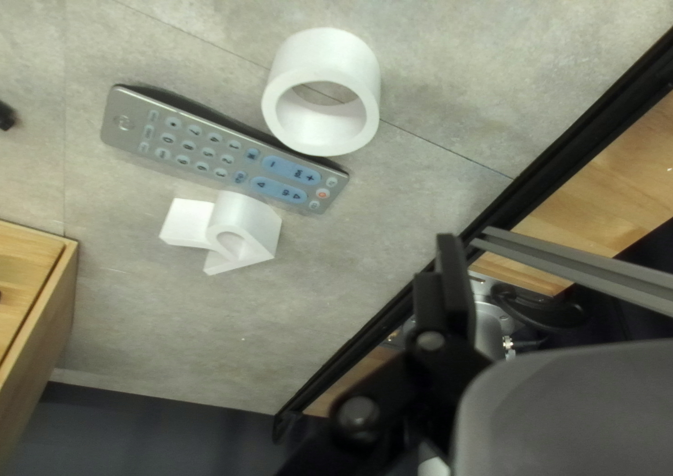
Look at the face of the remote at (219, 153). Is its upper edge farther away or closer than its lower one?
closer
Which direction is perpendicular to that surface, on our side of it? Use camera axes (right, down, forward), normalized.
[0.00, 0.78, -0.63]
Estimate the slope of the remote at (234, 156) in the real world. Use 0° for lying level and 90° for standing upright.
3°
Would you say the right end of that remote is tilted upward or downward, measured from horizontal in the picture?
downward
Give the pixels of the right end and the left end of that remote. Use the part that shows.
(341, 198) and (105, 104)
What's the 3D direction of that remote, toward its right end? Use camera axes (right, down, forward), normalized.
[0.88, 0.31, 0.36]
